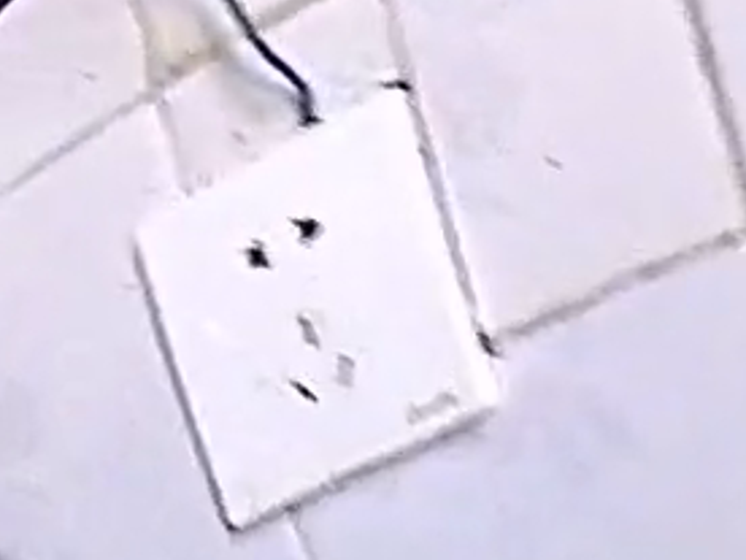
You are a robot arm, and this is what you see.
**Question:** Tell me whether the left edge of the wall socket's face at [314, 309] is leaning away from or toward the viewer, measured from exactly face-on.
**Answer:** Away.

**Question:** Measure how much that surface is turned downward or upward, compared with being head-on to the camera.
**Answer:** Down by 10 degrees.

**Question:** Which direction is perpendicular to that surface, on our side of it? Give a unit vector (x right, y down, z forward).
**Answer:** x=-0.49, y=0.13, z=-0.86

